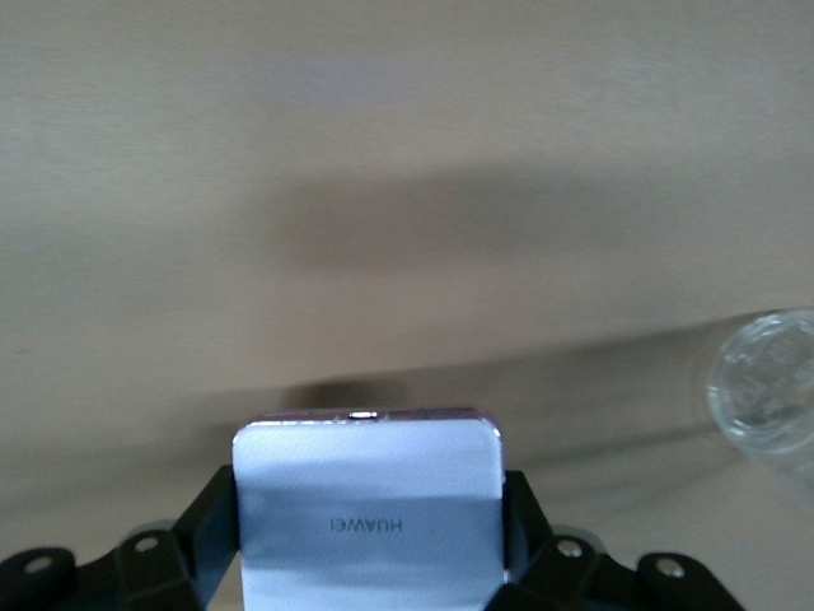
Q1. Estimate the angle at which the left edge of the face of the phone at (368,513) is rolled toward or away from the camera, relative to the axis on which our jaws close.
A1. 3° away from the camera.

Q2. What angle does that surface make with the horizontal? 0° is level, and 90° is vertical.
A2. 16°.

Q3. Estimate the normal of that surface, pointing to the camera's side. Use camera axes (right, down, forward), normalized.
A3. (-0.05, 0.03, -1.00)

